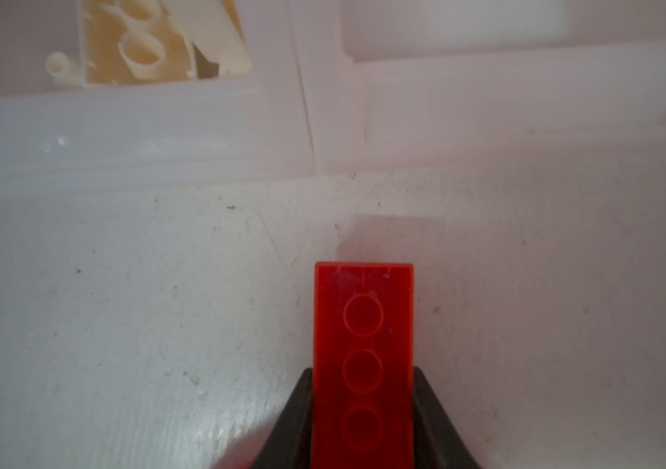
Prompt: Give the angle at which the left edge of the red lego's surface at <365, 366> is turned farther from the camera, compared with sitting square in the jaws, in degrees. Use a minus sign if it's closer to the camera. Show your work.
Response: Normal (right, down, forward): [-0.10, -0.11, -0.99]
Line between the fingertips: [1.00, 0.00, -0.08]
Result: 1

